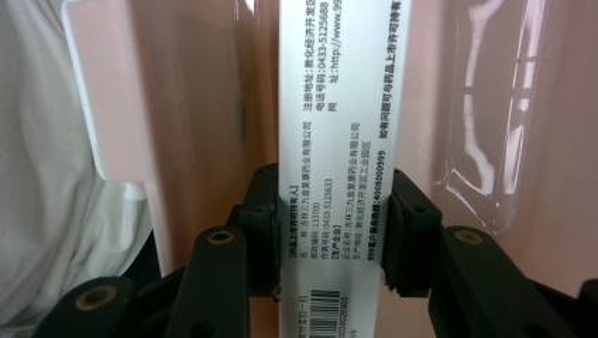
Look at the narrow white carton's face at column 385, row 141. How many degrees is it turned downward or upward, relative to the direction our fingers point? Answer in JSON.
{"direction": "down", "degrees": 1}
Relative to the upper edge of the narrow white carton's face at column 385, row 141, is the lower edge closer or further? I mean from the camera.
further
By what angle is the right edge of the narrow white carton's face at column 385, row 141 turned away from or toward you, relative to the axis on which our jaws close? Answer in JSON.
{"direction": "toward", "degrees": 5}
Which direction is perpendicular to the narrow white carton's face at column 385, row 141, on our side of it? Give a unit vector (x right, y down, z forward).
[-0.08, 0.31, -0.95]
